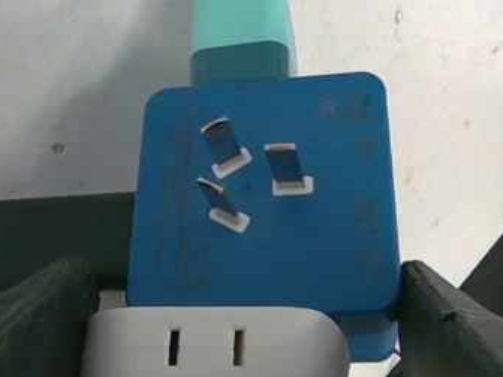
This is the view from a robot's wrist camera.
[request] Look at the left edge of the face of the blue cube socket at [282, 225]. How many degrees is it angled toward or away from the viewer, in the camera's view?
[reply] away by 7°
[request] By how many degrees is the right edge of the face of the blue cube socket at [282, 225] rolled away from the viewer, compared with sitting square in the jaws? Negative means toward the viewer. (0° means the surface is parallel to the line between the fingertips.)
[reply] -8
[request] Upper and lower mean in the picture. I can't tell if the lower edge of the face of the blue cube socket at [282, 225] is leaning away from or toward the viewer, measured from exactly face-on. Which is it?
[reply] toward
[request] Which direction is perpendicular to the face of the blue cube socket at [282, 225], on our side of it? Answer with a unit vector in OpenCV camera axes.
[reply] (-0.16, -0.39, -0.91)
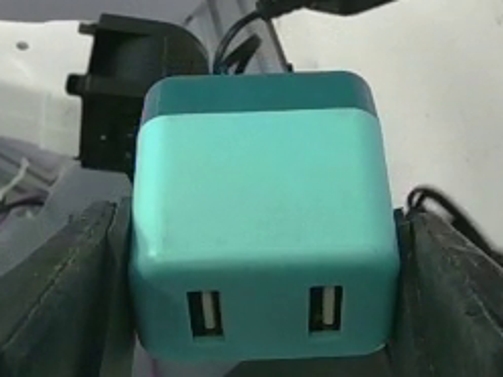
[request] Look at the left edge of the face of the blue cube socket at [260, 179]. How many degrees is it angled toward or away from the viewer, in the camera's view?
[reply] away by 5°
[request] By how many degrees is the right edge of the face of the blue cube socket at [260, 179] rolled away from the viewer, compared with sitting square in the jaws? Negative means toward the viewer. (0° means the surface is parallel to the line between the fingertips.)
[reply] -3
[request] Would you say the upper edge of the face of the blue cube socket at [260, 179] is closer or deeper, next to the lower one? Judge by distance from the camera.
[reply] deeper
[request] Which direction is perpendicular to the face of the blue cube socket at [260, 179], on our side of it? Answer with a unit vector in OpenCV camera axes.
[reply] (-0.06, -0.73, -0.69)
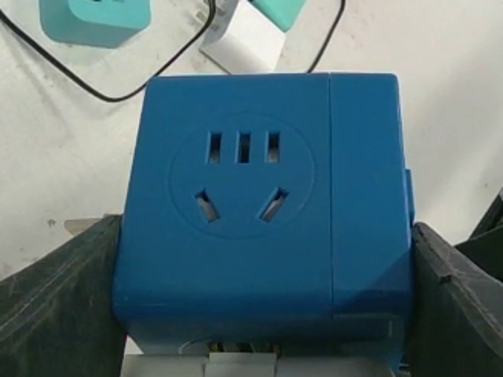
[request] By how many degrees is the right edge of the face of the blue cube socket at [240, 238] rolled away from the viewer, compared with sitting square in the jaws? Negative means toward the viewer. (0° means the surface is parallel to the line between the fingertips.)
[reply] -2
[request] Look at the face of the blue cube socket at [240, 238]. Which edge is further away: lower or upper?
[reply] upper
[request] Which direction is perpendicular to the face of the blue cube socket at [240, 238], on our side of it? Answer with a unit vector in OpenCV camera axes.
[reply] (-0.09, -0.46, -0.88)
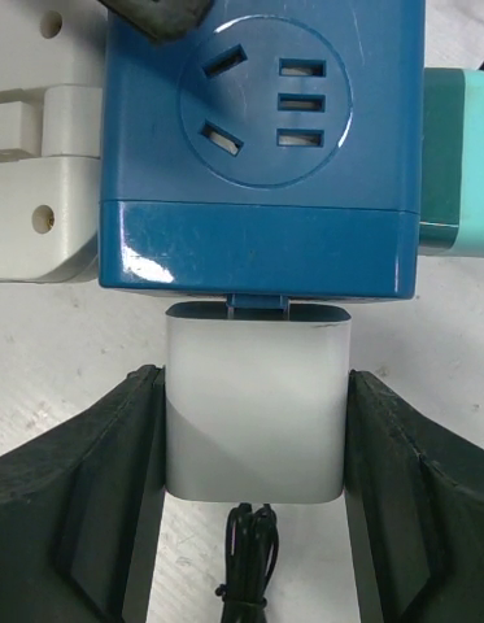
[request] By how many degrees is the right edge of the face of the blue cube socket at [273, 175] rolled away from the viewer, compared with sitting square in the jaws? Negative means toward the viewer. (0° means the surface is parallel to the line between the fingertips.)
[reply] -1
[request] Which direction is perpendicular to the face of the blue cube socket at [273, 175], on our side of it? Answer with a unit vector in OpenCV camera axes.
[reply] (-0.05, 0.03, -1.00)
